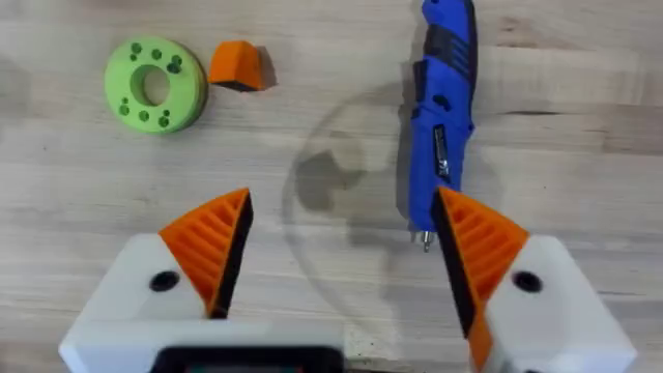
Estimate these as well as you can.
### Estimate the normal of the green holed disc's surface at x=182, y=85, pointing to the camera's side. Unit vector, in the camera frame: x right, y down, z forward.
[-0.06, 0.17, -0.98]

